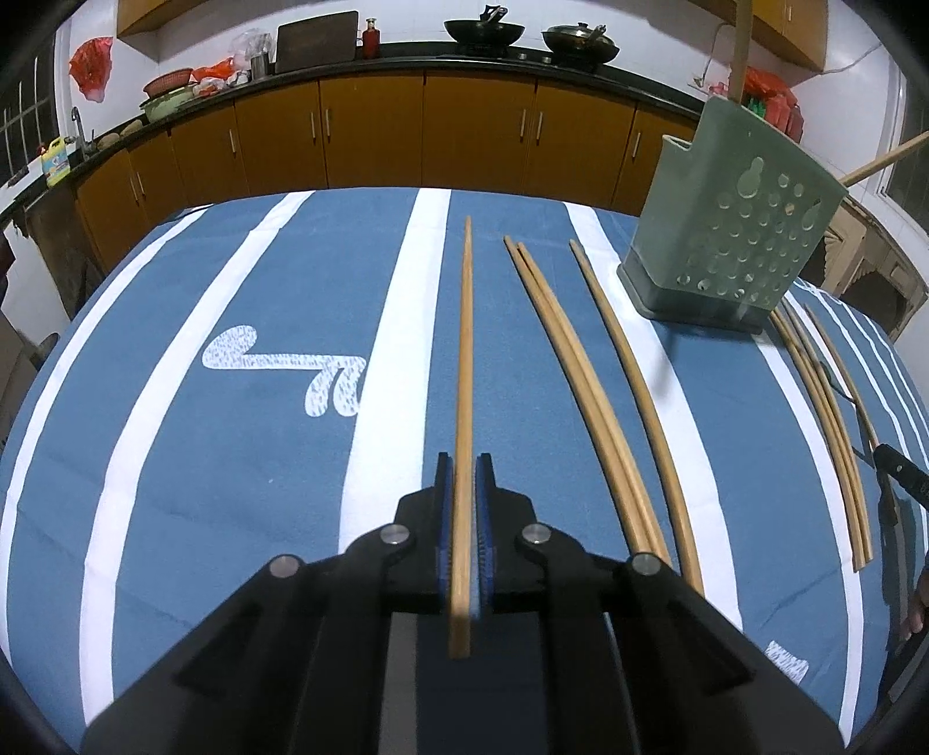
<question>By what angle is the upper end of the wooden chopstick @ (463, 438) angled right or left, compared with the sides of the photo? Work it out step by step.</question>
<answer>Ends: upper (468, 216); lower (458, 658)
Result: right by 1°</answer>
